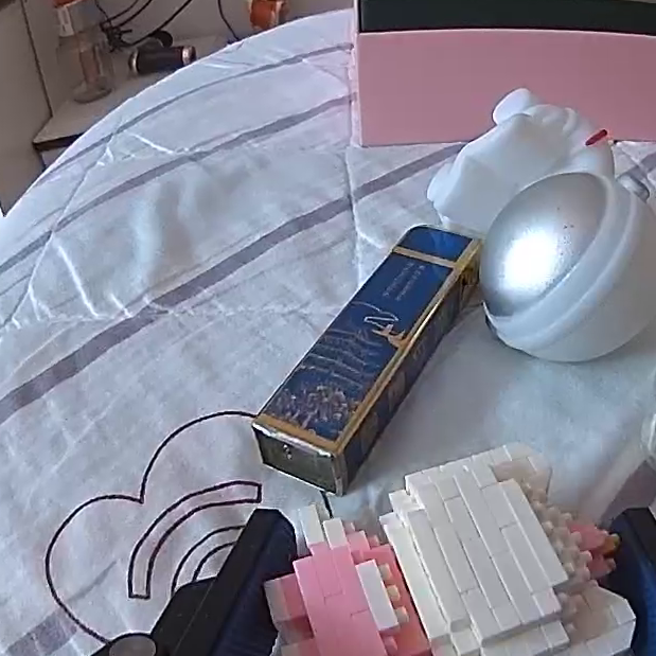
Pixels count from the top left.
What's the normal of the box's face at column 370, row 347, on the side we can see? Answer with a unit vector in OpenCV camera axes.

x=-0.08, y=-0.73, z=-0.68

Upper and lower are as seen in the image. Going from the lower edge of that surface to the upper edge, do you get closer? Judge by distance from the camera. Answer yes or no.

no

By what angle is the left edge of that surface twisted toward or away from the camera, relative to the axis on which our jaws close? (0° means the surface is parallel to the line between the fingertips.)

2° toward

